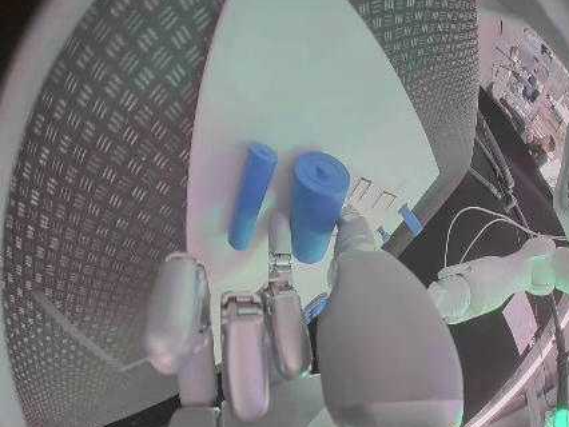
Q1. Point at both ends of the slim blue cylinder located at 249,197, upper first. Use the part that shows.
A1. 266,145 and 236,249

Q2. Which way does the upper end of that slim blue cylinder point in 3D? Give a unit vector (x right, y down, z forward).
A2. x=0.39, y=-0.75, z=-0.53

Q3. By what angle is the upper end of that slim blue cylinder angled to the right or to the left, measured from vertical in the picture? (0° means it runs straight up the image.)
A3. 16° right

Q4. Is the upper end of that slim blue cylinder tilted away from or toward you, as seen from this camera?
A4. Toward

